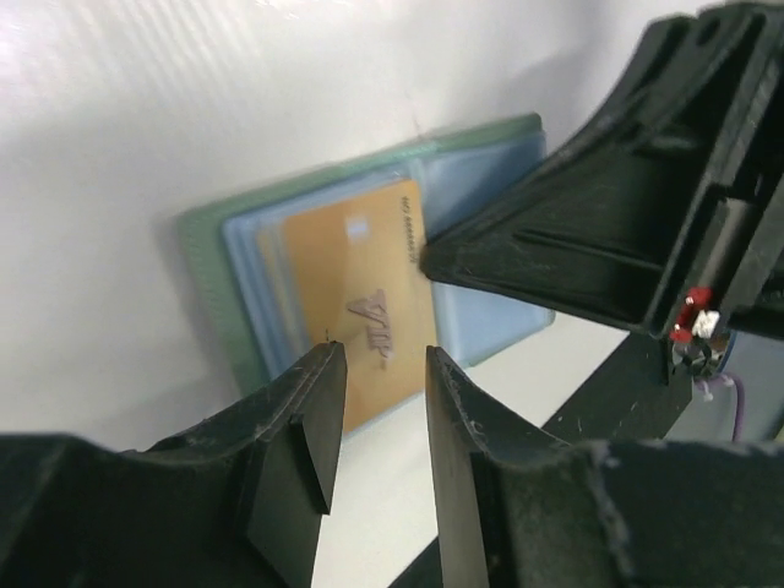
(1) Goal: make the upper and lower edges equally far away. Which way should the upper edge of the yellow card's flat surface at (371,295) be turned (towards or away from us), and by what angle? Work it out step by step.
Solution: Normal (right, down, forward): x=0.56, y=0.23, z=-0.79
Result: turn it 16° away from us
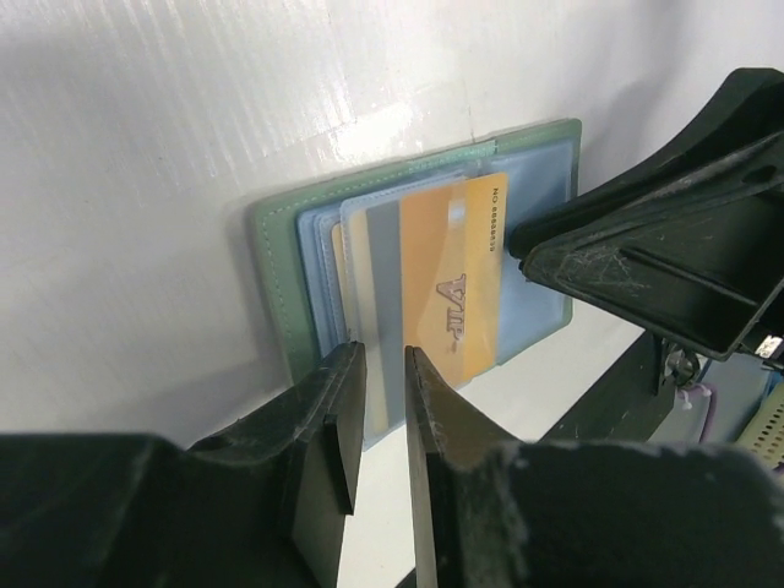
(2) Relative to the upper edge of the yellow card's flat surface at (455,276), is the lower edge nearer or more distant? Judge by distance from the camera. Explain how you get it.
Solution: Normal (right, down, forward): x=0.65, y=0.27, z=-0.71
Result: more distant
